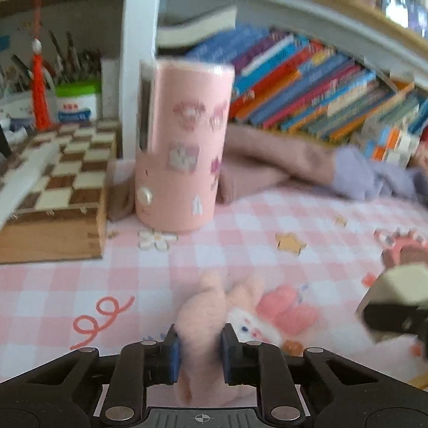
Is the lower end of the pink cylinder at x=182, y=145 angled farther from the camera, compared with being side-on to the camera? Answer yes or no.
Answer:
Yes.
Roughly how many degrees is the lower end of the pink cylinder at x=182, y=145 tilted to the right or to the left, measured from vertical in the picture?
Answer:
Left by 10°.
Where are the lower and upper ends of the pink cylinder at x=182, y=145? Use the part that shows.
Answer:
x=168, y=231 and x=198, y=60
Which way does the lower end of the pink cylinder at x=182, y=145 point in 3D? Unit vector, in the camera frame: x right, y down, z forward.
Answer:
[-0.21, 0.82, 0.54]
